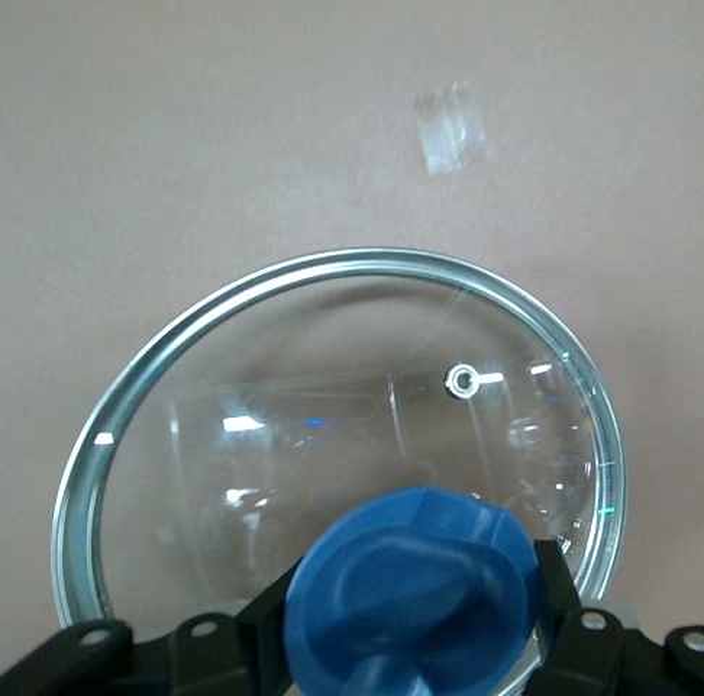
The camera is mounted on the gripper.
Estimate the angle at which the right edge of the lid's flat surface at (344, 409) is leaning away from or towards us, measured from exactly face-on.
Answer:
Towards us by 7°
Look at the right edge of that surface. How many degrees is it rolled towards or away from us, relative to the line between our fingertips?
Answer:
Away from us by 6°
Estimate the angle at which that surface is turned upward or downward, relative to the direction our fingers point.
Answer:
0°
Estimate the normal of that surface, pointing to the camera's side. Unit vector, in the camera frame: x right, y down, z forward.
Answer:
x=-0.11, y=0.07, z=-0.99
